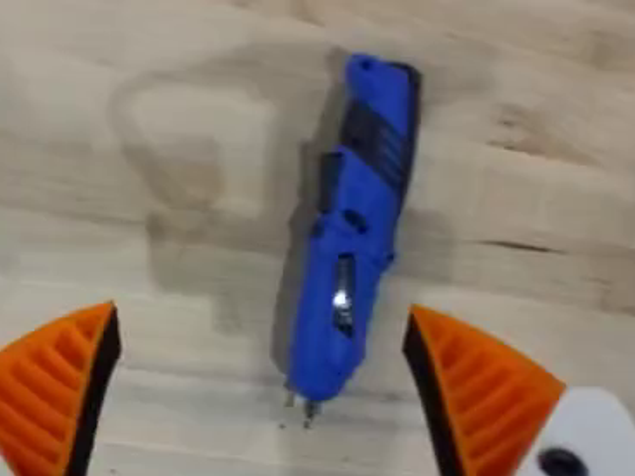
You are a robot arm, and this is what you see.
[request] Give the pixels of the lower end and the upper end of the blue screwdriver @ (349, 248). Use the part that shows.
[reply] (308, 425) and (393, 59)
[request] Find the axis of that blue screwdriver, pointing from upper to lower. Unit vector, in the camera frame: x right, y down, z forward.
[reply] [-0.21, 0.97, 0.09]
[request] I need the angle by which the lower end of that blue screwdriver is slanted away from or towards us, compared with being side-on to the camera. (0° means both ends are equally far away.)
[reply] Away from us by 6°.
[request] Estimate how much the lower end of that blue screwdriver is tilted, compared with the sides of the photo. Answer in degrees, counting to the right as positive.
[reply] -13
